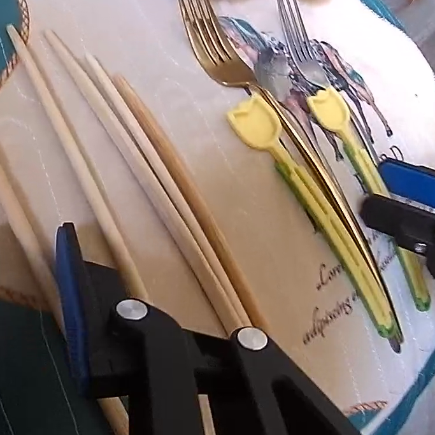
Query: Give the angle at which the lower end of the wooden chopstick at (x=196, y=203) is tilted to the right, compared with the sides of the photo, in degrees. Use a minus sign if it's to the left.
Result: 30
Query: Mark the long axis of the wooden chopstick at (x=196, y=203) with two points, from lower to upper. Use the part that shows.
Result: (x=265, y=336) and (x=116, y=74)
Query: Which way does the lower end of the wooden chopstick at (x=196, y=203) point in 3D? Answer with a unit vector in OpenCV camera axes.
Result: [0.51, 0.86, -0.05]
